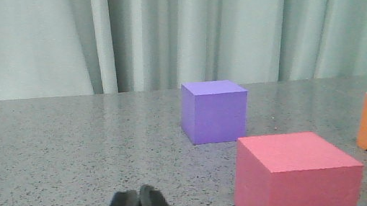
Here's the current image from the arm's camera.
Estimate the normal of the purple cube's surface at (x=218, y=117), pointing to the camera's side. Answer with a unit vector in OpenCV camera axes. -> [0.24, 0.28, -0.93]
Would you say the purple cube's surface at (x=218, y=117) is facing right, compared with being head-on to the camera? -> yep
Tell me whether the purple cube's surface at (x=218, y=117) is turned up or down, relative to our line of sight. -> down
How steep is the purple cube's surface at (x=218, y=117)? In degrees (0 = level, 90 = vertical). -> 89 deg
